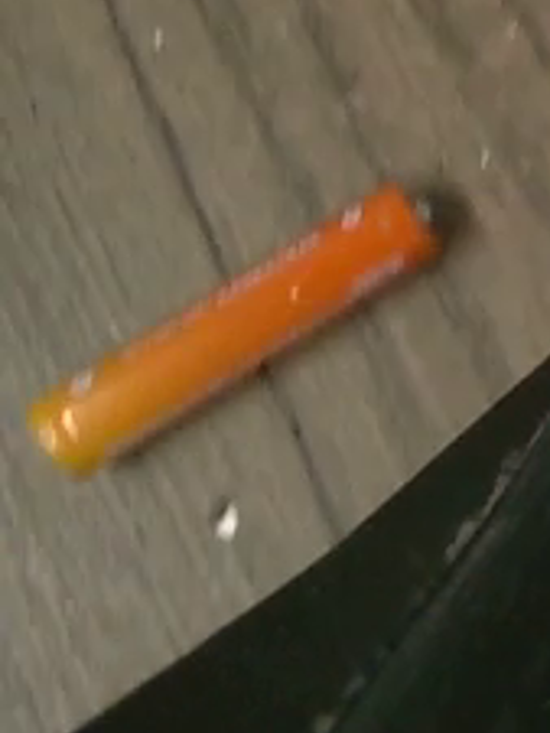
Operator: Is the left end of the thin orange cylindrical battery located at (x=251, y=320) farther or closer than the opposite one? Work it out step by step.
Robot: Ends: left (x=45, y=451); right (x=423, y=210)
Axis, right to left (right, down, forward): [-0.80, 0.55, 0.23]
Result: farther
